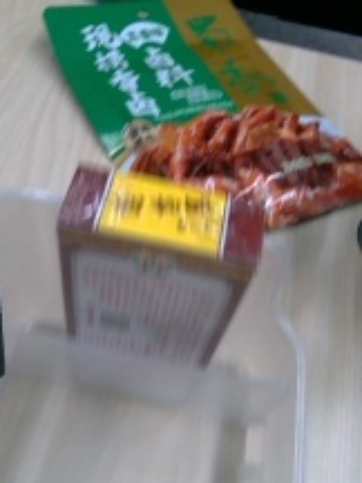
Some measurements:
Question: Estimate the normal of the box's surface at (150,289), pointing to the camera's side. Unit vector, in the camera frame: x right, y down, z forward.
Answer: [-0.11, 0.78, -0.62]

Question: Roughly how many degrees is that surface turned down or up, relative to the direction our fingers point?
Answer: Down by 38 degrees.

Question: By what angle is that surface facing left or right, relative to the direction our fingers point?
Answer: Left by 12 degrees.

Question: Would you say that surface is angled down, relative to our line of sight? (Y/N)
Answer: Y

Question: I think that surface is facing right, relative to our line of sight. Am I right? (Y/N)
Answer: N

